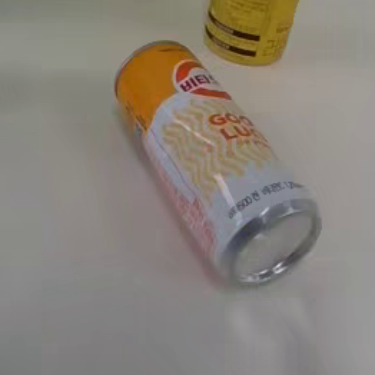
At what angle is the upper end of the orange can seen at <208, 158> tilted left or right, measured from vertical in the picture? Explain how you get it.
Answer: Ends: upper <137, 50>; lower <284, 272>
Result: 33° left
